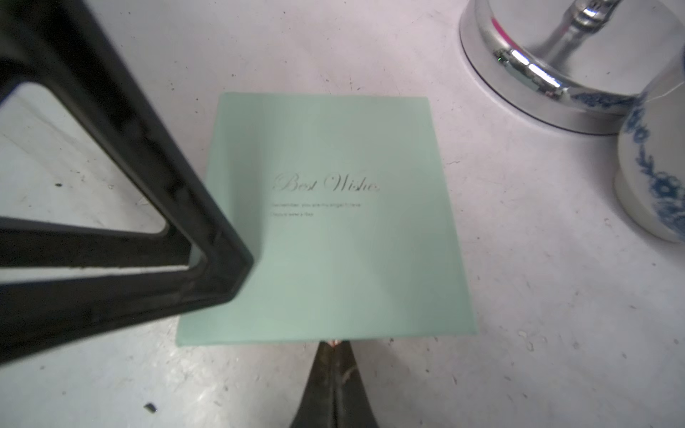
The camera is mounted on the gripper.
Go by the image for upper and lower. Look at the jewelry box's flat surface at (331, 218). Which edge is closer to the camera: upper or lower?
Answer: lower
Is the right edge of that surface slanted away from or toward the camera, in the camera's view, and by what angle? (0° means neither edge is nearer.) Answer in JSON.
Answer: {"direction": "away", "degrees": 7}
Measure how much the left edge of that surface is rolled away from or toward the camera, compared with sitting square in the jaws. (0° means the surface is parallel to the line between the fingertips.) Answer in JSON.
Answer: {"direction": "toward", "degrees": 7}
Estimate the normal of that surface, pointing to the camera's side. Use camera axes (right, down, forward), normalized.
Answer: x=0.14, y=-0.45, z=-0.88
